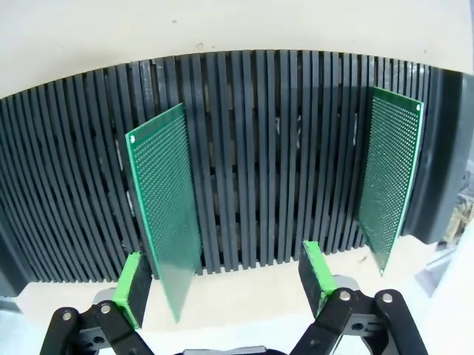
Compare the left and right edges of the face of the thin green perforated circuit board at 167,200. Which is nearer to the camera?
Left.
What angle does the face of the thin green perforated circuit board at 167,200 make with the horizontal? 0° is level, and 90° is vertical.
75°.
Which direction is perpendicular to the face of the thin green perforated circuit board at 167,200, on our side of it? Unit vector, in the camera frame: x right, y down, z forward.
x=0.99, y=0.00, z=-0.12
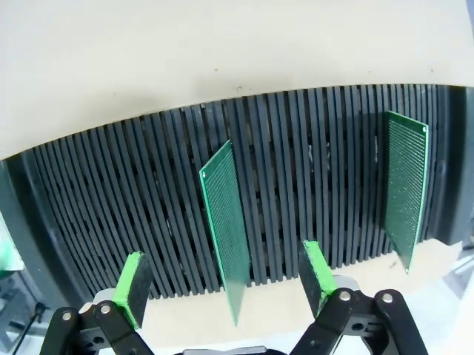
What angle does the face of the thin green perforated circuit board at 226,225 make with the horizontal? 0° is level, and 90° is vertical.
75°.
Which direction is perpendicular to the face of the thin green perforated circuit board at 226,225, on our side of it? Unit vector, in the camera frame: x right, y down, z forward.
x=0.97, y=-0.07, z=-0.22
